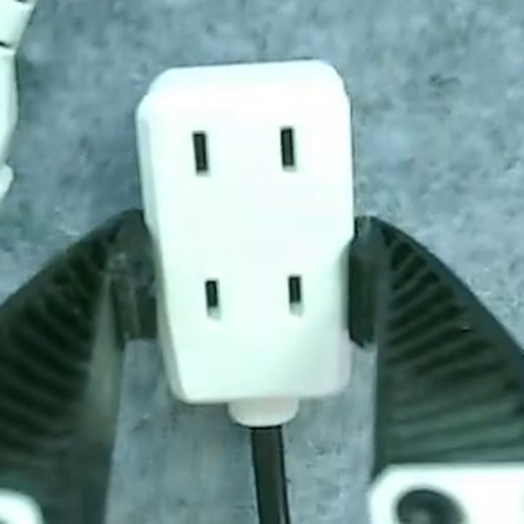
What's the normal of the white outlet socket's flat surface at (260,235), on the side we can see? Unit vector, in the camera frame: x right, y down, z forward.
[-0.01, 0.44, -0.90]

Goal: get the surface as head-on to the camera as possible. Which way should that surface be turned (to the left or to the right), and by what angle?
turn it 1° right

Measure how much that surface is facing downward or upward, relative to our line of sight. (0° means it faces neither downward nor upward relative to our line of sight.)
24° down

